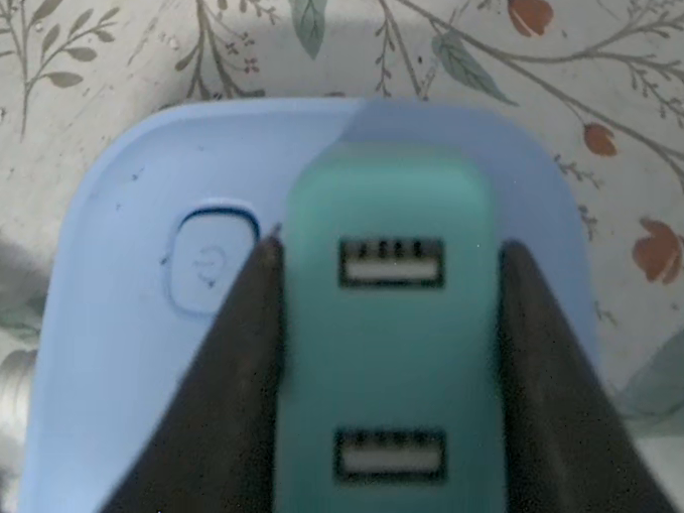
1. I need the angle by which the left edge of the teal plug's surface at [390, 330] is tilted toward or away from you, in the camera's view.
0°
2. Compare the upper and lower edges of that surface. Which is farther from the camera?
lower
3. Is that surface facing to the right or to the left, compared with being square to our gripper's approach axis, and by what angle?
0°
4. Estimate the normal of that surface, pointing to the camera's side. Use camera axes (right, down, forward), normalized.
(-0.06, 0.17, -0.98)
